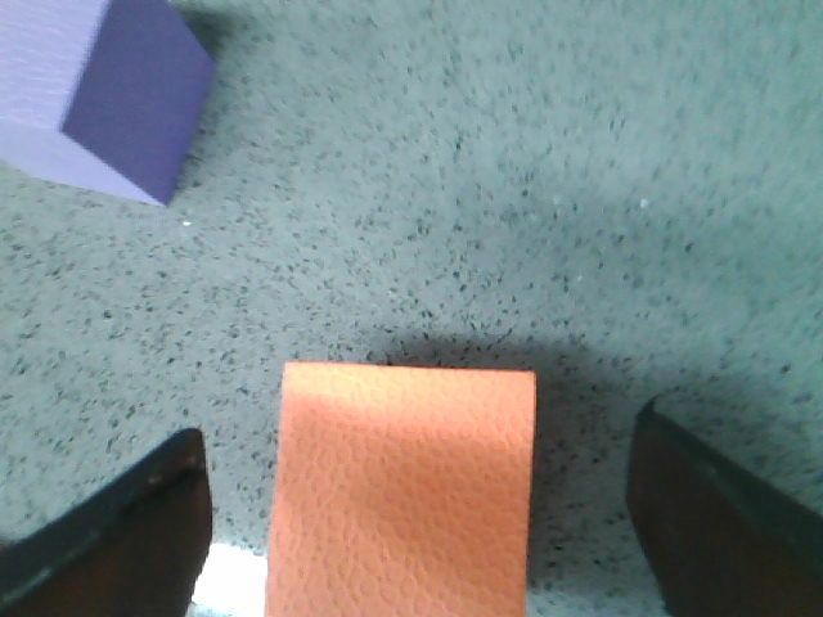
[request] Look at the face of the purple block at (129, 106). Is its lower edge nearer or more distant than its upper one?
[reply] More distant.
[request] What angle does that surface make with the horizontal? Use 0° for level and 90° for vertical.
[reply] 90°.
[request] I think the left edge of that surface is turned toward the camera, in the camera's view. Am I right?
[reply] Yes.
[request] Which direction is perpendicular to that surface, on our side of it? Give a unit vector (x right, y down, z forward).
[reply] (0.95, 0.26, -0.18)
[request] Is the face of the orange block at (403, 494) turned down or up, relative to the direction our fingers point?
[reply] Up.
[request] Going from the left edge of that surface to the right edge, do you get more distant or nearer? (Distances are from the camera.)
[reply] Nearer.
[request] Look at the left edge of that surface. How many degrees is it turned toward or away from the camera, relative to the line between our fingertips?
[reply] Away by 7°.
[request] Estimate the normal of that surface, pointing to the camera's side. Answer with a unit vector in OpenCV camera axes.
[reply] (-0.13, -0.17, -0.98)
